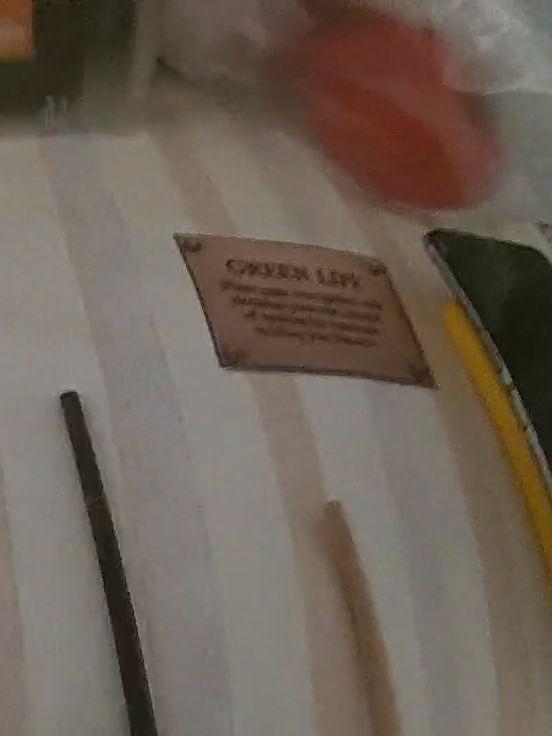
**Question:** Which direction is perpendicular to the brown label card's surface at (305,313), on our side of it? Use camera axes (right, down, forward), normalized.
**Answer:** [0.38, -0.52, -0.76]

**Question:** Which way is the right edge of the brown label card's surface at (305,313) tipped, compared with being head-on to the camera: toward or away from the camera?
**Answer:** away

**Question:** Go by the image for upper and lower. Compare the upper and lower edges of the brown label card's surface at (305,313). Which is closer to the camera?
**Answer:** lower

